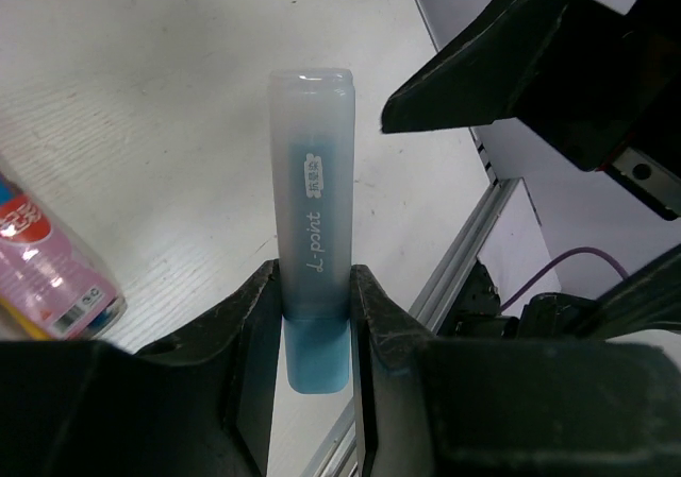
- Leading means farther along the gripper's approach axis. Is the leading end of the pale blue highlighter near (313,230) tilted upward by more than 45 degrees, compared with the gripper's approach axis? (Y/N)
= Y
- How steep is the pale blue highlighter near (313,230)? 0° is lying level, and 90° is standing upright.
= 24 degrees
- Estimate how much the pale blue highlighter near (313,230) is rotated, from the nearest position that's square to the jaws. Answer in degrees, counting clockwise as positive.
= -1
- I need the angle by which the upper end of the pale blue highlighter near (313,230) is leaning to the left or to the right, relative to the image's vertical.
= 3 degrees to the left
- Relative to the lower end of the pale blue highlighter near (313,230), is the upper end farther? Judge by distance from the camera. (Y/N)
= N
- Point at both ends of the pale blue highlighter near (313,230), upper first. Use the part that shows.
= (306,68) and (320,393)
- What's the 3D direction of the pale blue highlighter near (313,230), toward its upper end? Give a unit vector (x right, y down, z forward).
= [-0.01, -0.88, -0.48]
